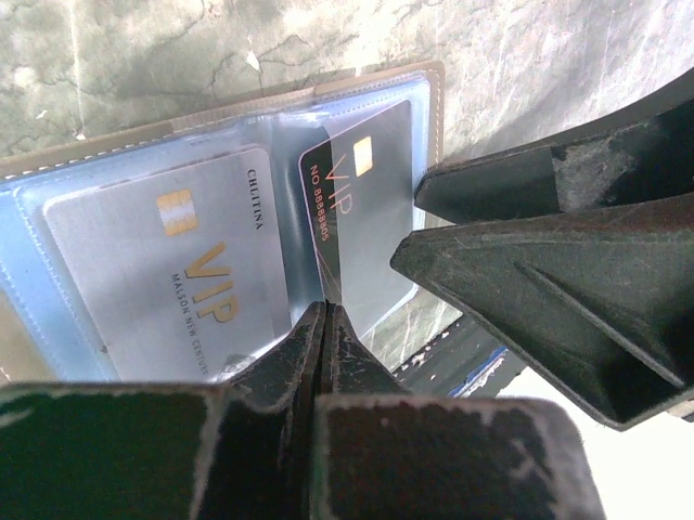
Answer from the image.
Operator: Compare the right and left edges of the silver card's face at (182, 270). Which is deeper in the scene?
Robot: The right edge.
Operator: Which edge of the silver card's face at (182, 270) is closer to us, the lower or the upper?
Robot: The upper edge.
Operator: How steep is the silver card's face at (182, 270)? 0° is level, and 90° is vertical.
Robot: 5°.
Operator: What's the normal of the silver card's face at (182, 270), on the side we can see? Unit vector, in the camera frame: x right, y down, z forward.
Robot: x=0.63, y=0.32, z=-0.71
